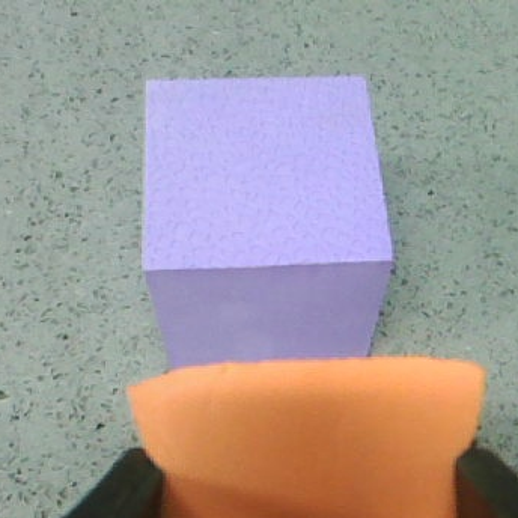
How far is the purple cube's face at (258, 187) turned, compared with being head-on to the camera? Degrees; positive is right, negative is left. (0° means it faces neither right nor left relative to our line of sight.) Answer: -2
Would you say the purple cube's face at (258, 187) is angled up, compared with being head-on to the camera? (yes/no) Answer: yes
